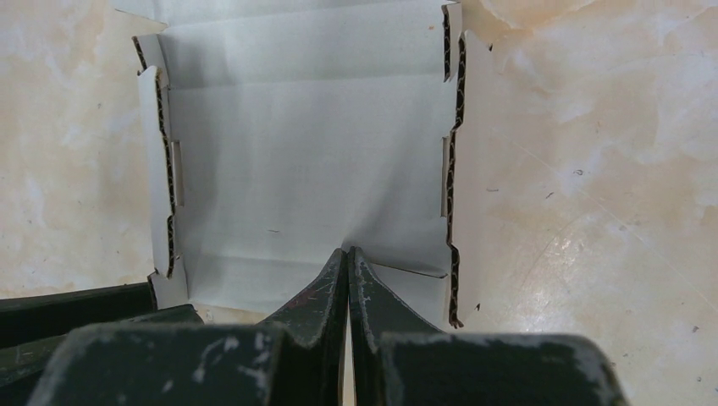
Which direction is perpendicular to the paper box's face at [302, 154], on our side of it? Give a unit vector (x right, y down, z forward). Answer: (-0.27, 0.13, -0.95)
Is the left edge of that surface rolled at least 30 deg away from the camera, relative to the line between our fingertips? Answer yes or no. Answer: No.
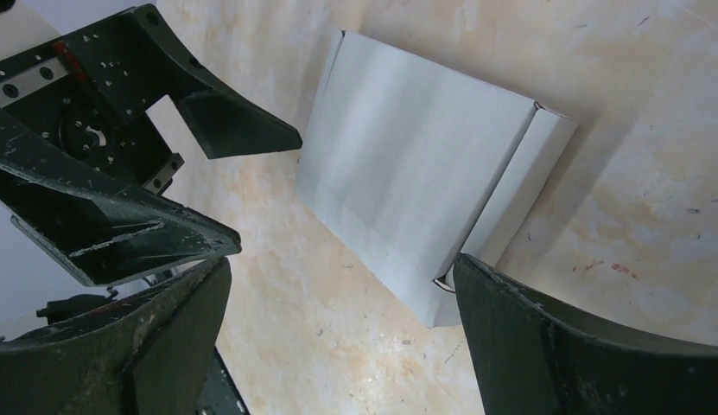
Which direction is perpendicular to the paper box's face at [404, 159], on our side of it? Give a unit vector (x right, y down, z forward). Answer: (-0.70, 0.00, -0.71)
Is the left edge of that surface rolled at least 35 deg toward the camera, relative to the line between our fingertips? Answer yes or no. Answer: No.
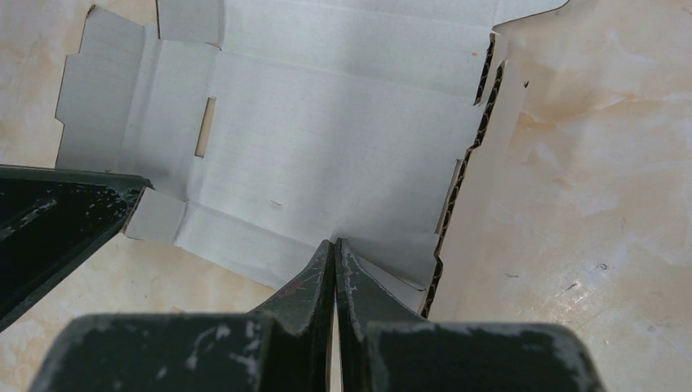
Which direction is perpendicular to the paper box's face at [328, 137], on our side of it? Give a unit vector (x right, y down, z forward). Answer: (-0.34, 0.01, -0.94)
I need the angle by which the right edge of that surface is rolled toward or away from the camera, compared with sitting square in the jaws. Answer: 20 deg toward.
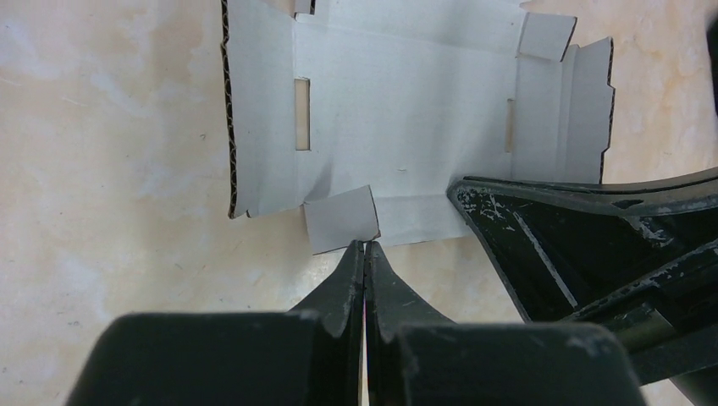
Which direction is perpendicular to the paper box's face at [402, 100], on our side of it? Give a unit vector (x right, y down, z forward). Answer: (0.41, 0.12, -0.90)
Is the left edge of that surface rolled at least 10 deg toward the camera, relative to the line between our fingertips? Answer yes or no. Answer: Yes.
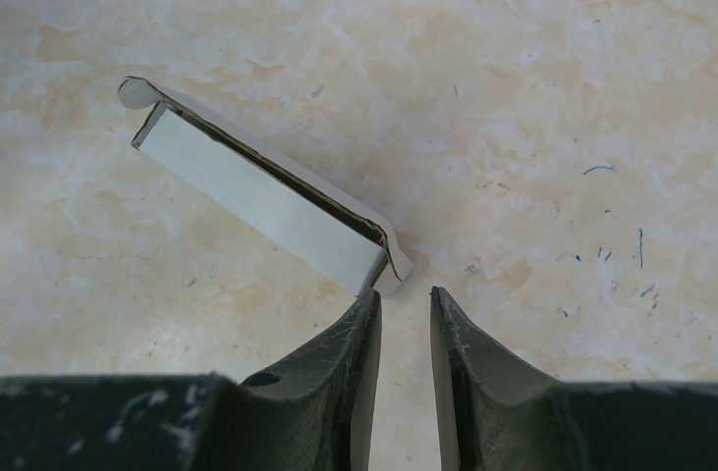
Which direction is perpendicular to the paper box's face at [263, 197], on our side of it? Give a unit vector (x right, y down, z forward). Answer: (-0.32, 0.04, -0.95)
